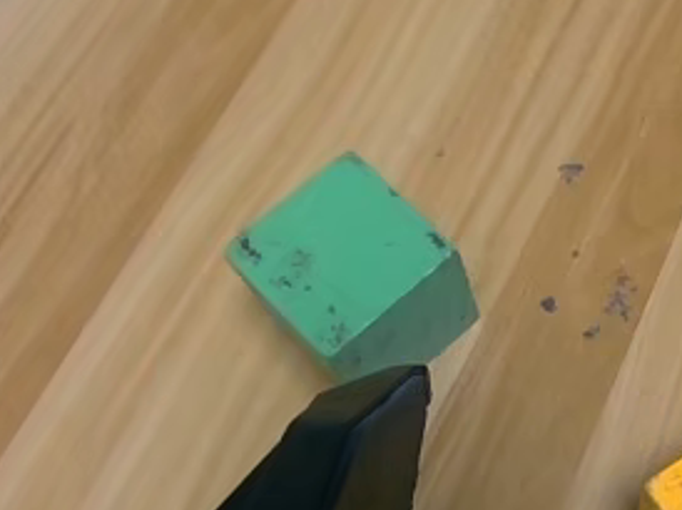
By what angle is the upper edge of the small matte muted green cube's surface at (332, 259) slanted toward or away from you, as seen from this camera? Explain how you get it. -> Normal (right, down, forward): x=-0.24, y=-0.44, z=-0.87
Result: away by 27 deg
